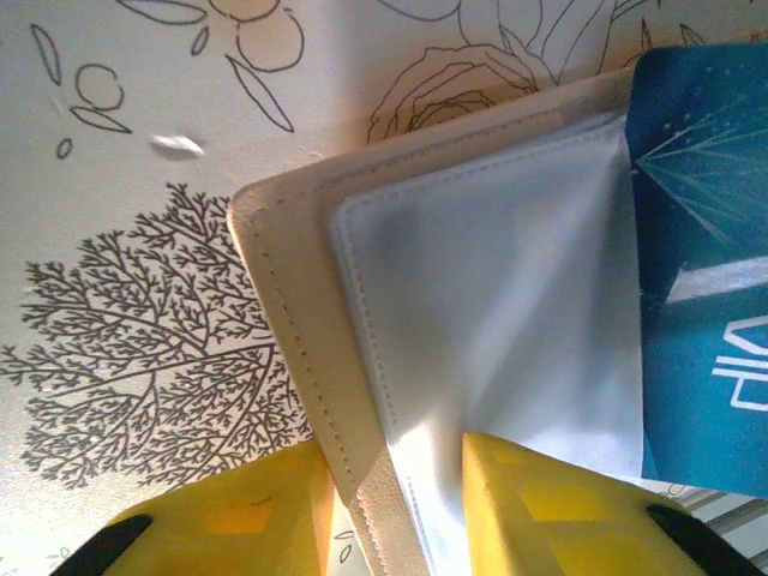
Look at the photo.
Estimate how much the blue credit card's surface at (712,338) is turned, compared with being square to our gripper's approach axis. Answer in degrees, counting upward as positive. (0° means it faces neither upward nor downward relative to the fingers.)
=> 0
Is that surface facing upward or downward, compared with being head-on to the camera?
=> downward
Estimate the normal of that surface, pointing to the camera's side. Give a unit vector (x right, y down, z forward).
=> (-0.59, 0.37, -0.72)
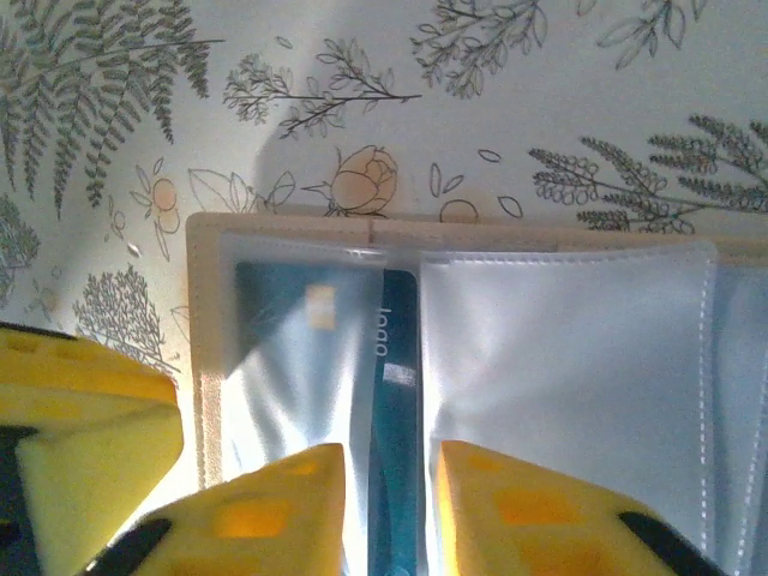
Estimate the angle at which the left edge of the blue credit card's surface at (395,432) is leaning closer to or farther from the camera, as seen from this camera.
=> farther from the camera by 23°
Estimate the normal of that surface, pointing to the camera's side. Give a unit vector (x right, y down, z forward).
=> (-0.38, 0.12, -0.92)
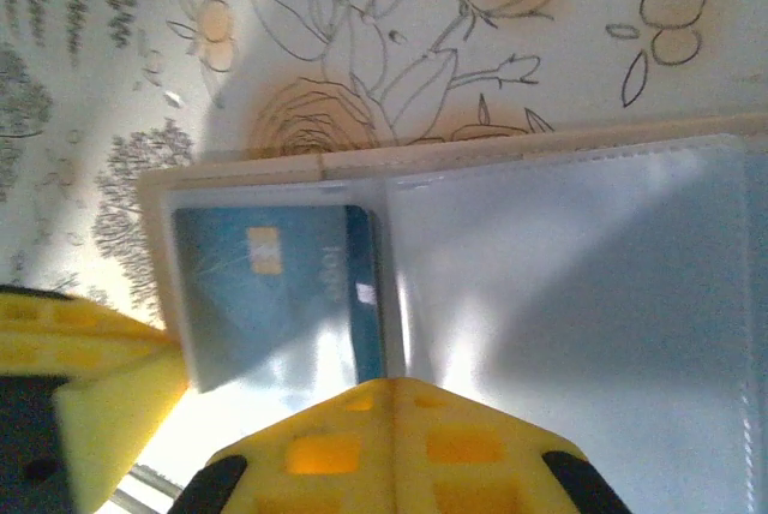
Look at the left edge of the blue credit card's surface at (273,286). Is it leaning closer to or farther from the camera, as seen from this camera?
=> farther from the camera
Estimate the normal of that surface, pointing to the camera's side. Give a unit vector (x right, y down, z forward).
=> (-0.44, 0.26, -0.86)
